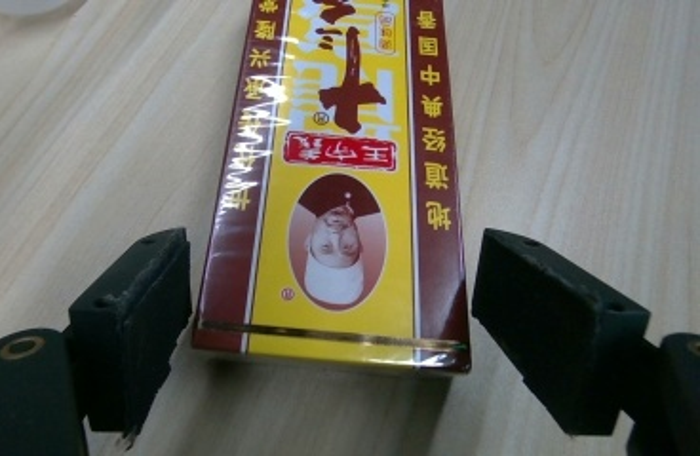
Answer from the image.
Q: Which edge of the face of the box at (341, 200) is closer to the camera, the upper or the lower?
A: Lower.
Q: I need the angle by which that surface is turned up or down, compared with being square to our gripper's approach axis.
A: 40 degrees up.
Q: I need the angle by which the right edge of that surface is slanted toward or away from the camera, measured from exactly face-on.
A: 7 degrees away.
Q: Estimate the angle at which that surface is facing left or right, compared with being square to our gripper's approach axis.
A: 1 degree right.
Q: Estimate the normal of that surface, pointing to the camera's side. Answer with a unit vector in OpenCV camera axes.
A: [0.14, -0.38, -0.92]
